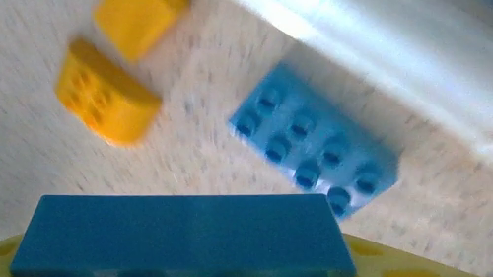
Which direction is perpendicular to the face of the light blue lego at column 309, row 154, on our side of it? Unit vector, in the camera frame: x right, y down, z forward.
x=-0.30, y=0.35, z=-0.89
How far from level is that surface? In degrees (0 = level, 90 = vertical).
6 degrees
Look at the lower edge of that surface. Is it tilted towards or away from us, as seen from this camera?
away from us
